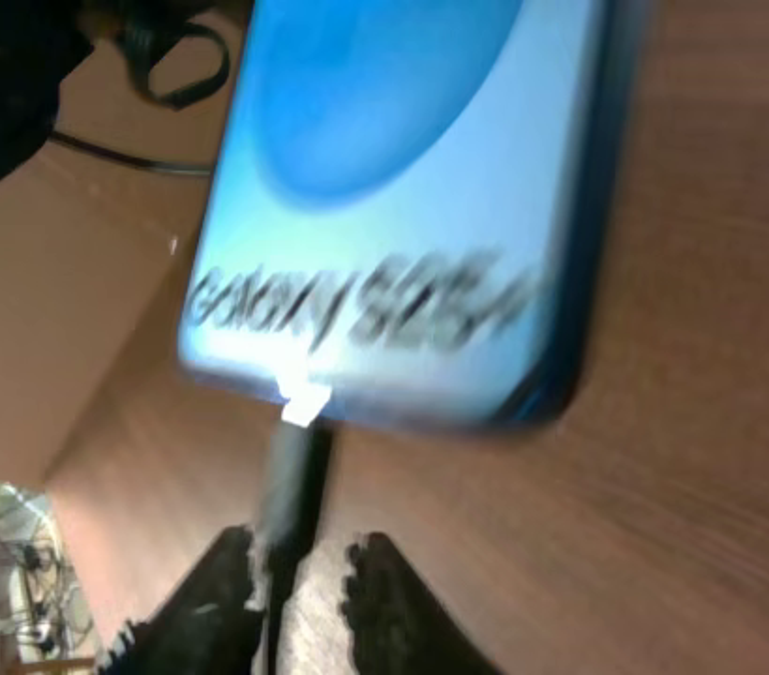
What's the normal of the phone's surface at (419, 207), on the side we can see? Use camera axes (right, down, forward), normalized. (-0.62, -0.23, -0.75)
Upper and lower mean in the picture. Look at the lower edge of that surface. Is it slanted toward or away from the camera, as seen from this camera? Toward the camera.
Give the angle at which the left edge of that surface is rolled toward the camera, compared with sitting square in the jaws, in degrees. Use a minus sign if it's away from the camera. -45
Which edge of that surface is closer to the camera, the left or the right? The right edge.
